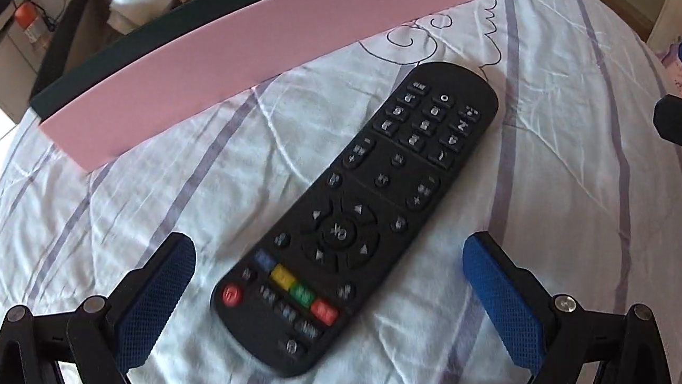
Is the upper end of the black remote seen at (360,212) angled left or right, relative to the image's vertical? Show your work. Ends: upper (466,66); lower (242,347)
Result: right
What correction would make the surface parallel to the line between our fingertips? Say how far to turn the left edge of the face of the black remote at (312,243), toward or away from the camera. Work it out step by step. Normal (right, down, forward): (-0.09, -0.43, -0.90)
Line between the fingertips: (1.00, 0.00, 0.06)
Result: turn it toward the camera by 8 degrees
